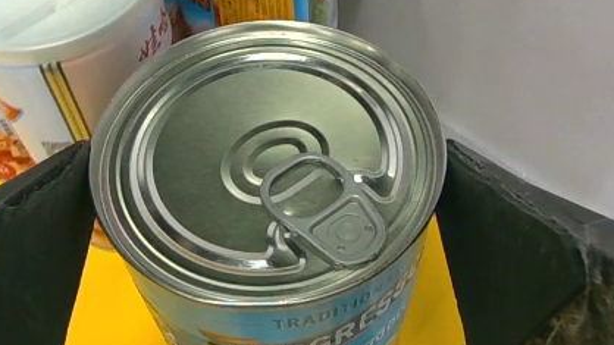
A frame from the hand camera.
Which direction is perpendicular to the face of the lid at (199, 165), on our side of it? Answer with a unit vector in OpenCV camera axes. x=-0.01, y=-0.58, z=-0.82
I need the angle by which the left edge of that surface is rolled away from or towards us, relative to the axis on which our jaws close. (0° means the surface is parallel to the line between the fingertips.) 3 degrees away from us
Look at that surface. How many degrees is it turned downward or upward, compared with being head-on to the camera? 37 degrees upward
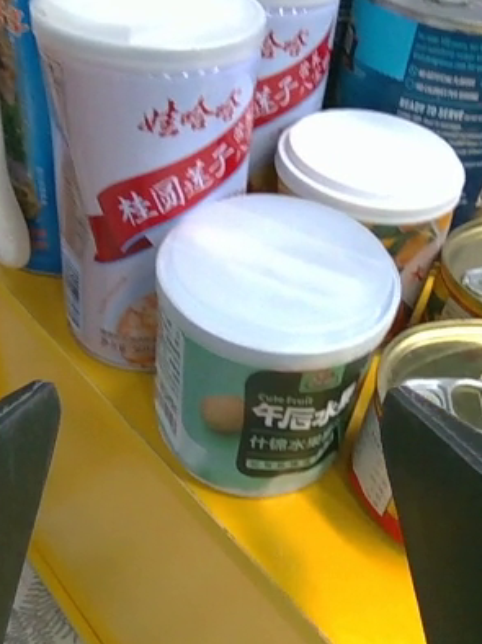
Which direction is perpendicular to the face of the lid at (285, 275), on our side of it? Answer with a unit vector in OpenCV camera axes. x=0.10, y=-0.69, z=-0.72
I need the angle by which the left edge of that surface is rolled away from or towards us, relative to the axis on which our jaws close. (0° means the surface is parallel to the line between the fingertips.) 5 degrees towards us
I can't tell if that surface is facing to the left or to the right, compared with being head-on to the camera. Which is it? to the right
